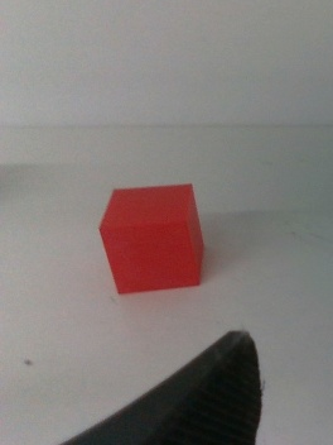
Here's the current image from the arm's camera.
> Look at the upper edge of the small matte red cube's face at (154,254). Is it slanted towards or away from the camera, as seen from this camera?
towards the camera
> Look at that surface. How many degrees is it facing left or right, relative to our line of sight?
7° left
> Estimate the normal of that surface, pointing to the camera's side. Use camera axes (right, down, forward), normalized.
[-0.08, 0.56, -0.82]
